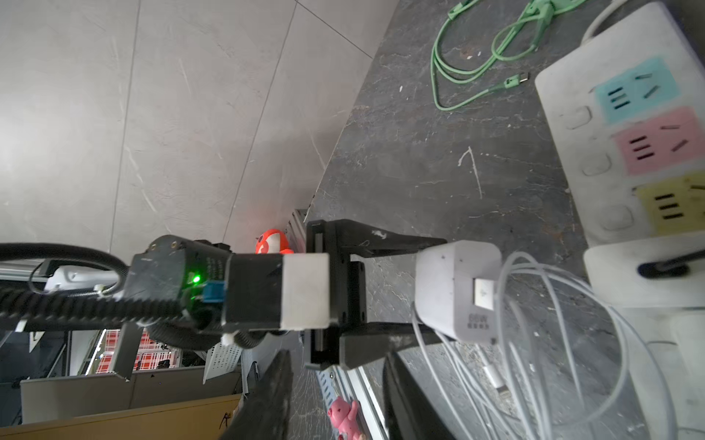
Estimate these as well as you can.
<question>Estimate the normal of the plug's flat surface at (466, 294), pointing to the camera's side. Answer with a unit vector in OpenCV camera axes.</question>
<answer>x=0.17, y=-0.21, z=-0.96</answer>
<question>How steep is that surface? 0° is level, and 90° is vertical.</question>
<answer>62 degrees.</answer>
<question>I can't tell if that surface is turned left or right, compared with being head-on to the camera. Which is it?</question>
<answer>Right.</answer>
